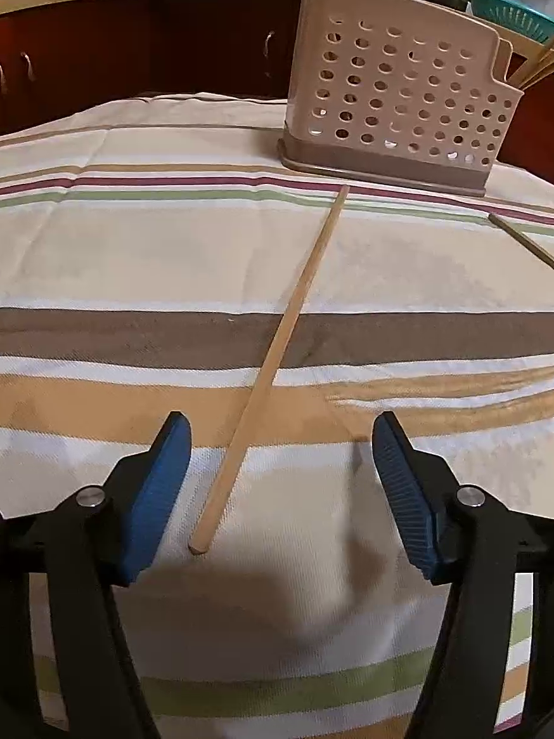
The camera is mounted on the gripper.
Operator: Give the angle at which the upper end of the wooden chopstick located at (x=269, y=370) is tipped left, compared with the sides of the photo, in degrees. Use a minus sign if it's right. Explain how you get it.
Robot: Ends: upper (x=344, y=185); lower (x=194, y=553)
Result: -22
